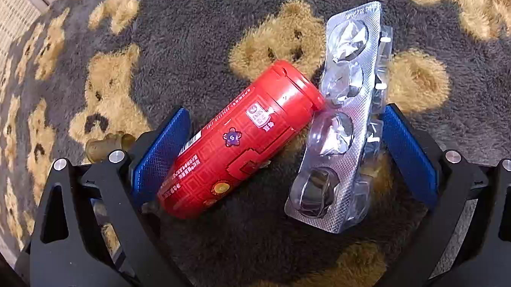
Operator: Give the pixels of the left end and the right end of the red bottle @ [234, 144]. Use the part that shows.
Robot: [164, 208] and [303, 75]
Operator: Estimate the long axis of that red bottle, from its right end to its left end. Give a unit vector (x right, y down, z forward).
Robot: x=-0.70, y=0.70, z=0.15
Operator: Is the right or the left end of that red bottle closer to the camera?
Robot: The right end
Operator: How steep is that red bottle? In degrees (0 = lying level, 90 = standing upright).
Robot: 2 deg
